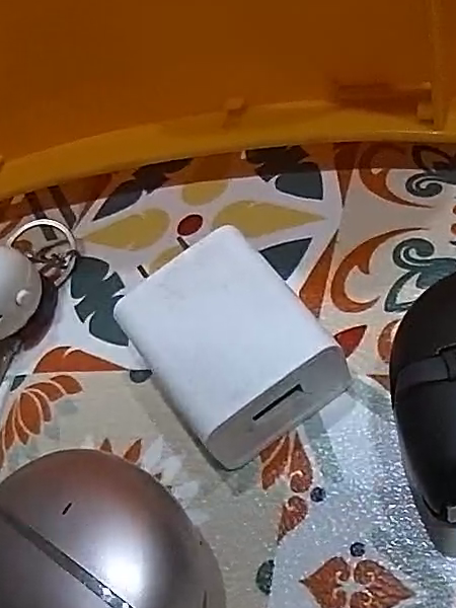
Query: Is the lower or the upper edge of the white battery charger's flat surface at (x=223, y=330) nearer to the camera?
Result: Lower
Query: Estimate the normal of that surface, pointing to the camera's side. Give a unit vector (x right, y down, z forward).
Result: (-0.31, -0.53, -0.79)
